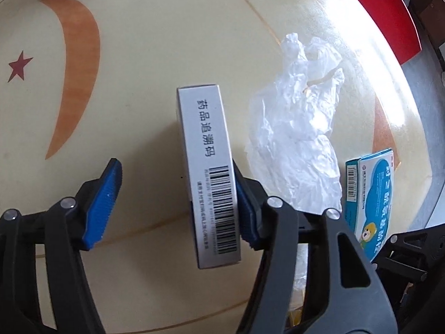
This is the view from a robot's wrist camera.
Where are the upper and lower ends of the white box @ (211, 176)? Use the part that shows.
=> (195, 84) and (222, 267)
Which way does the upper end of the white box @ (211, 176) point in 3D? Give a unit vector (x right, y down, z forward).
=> (-0.17, -0.99, -0.04)
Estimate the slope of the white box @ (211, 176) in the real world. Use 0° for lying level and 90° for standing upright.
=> 1 degree
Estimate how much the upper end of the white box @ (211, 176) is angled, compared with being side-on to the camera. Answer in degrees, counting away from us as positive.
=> -5
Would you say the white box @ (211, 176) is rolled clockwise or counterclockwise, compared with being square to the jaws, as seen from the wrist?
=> counterclockwise
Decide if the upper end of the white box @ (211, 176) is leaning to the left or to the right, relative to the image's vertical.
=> to the left
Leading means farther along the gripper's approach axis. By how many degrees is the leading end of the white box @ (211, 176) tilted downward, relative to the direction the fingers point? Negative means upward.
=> -59
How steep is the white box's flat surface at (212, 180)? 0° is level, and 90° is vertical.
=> 1 degree
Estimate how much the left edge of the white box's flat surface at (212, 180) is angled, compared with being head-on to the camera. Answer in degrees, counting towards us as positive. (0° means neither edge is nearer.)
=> 8
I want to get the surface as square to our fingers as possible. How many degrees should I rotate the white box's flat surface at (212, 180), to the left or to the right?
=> turn it to the right by 4 degrees
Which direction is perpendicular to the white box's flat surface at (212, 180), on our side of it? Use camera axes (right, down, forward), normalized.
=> (0.19, 0.00, -0.98)
